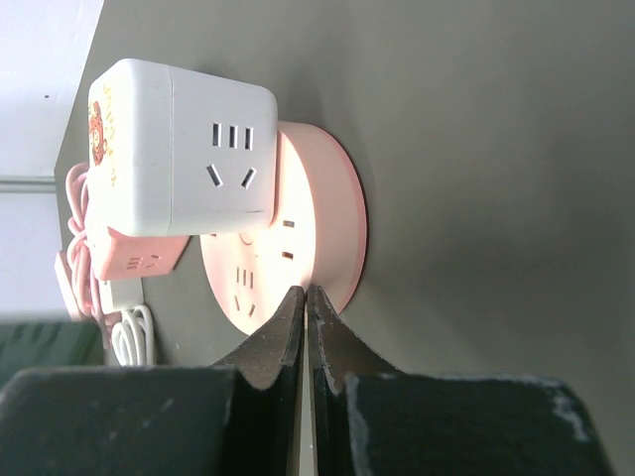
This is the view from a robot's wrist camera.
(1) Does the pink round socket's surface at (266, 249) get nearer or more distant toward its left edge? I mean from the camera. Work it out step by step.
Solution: Normal (right, down, forward): x=-0.76, y=0.05, z=-0.65
Result: More distant.
